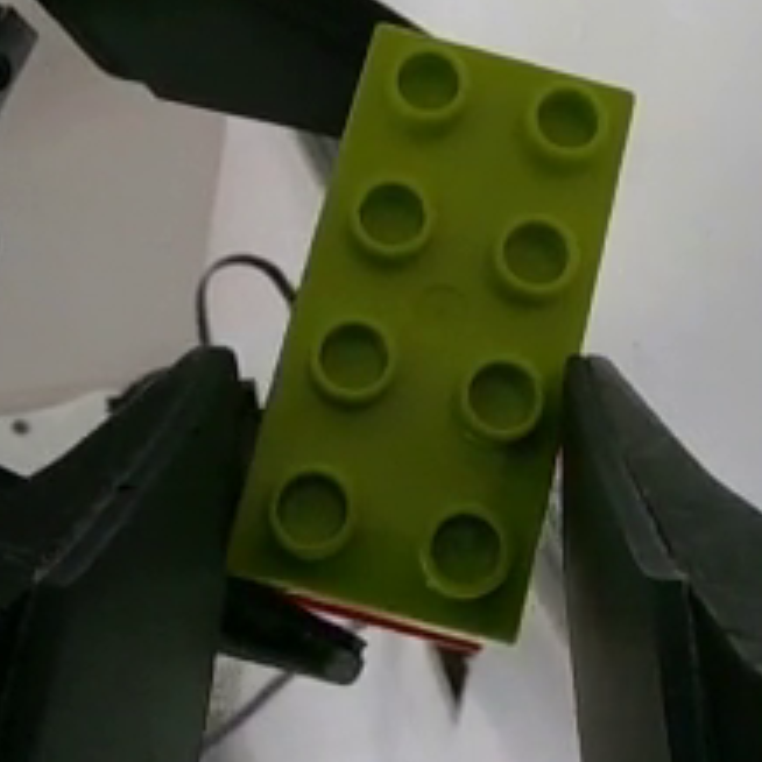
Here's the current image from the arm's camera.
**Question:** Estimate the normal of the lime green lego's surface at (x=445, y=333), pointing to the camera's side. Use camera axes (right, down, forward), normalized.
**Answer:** x=-0.04, y=-0.22, z=-0.97

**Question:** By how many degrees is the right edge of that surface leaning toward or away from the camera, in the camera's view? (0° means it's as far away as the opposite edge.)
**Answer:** 0 deg

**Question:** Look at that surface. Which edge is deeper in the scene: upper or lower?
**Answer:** the upper edge

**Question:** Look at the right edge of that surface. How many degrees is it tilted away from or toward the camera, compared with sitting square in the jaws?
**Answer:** away from the camera by 1 deg

